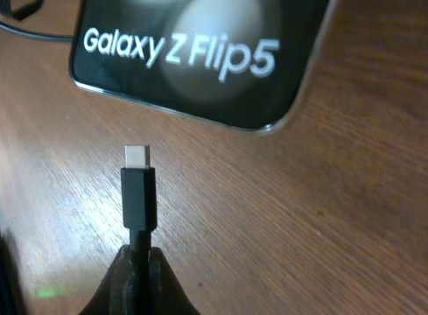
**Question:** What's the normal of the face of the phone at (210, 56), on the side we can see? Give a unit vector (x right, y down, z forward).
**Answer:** [-0.32, -0.03, -0.95]

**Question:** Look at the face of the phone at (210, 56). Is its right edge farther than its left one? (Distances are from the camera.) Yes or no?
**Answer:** no

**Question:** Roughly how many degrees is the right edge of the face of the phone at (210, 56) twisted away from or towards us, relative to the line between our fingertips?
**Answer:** 32 degrees towards

